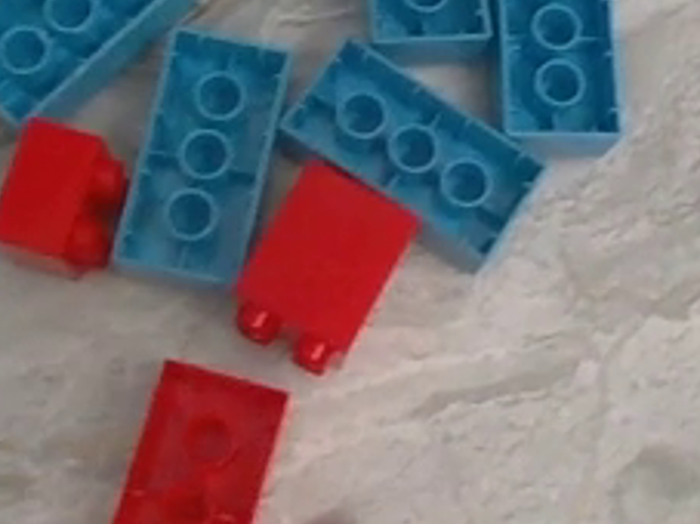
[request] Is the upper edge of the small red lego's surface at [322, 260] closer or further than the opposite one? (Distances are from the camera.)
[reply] further
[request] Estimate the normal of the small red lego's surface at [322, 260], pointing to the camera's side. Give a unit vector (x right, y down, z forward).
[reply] [0.06, -0.20, -0.98]
